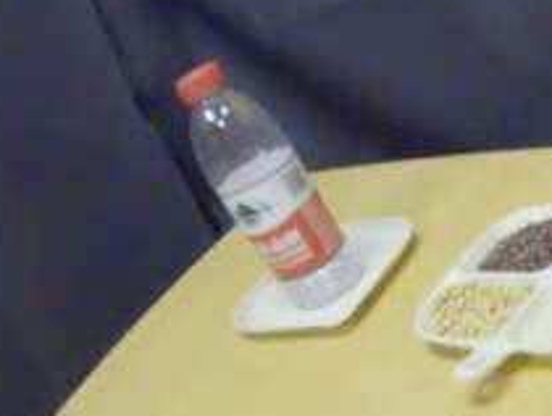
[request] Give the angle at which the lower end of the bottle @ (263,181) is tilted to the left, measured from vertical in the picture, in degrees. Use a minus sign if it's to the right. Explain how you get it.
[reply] Ends: lower (341,295); upper (193,69)
Result: -33
